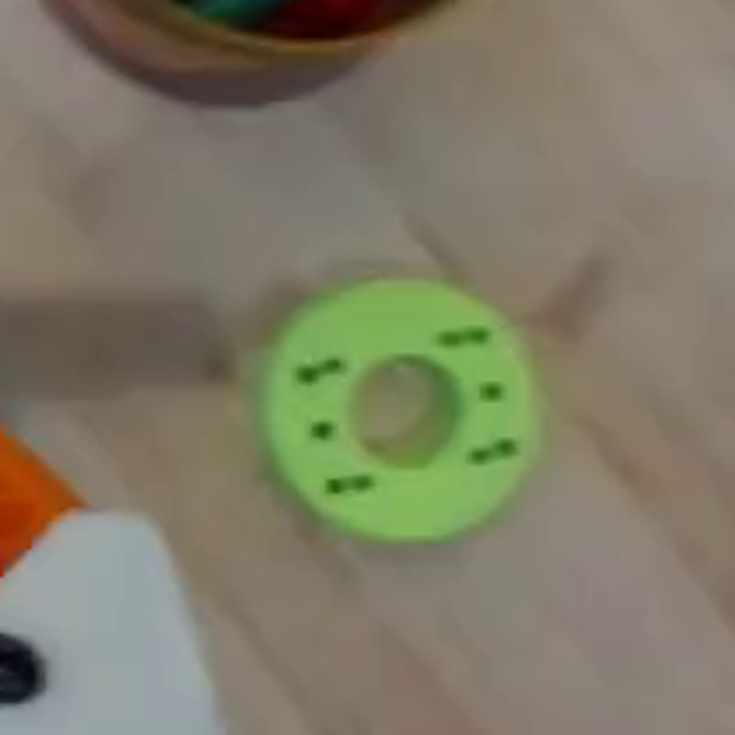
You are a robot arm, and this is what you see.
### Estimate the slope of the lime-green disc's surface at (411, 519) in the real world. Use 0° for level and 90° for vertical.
1°.

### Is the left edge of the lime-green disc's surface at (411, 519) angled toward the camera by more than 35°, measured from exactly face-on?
No.

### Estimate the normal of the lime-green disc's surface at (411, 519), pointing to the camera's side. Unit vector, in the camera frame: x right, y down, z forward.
[0.38, 0.03, -0.92]

